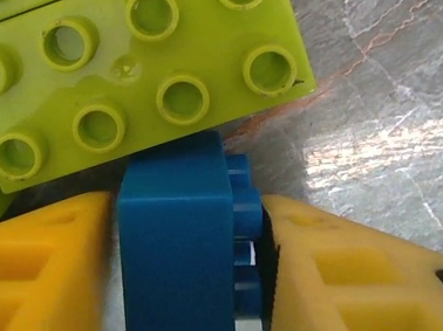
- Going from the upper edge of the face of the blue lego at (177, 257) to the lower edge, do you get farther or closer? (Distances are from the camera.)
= farther
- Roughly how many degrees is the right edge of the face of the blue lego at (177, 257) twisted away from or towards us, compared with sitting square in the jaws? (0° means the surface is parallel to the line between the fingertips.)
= 1° away from us
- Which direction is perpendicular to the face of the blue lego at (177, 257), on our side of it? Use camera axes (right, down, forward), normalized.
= x=0.08, y=0.36, z=-0.93
